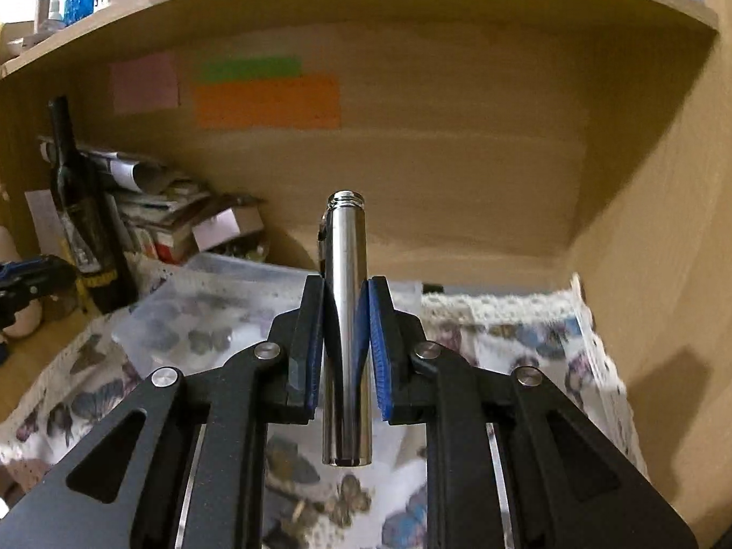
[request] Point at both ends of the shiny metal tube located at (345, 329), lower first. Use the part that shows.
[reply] (348, 466) and (342, 191)
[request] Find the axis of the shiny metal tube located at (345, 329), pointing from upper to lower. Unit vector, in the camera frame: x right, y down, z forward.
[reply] [0.05, 0.91, -0.41]
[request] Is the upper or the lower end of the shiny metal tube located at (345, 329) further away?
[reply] upper
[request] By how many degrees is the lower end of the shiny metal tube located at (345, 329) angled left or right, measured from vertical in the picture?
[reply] 1 degree right
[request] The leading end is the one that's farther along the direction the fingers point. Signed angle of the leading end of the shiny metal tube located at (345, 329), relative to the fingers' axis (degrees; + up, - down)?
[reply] 39
